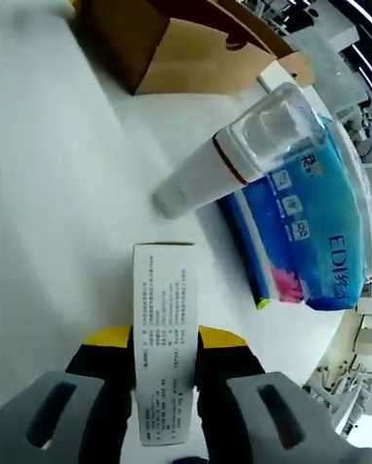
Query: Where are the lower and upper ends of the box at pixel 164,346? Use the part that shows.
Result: 161,445 and 166,243
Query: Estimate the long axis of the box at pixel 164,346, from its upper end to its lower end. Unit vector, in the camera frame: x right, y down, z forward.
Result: x=0.01, y=0.98, z=-0.18
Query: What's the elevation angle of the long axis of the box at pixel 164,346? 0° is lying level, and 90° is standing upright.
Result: 2°
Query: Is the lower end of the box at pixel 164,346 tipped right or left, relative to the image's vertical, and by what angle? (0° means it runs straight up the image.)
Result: 2° left
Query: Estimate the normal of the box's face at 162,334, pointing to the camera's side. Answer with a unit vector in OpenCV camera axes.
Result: x=0.19, y=-0.18, z=-0.97
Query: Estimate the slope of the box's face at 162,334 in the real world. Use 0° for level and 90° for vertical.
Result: 18°
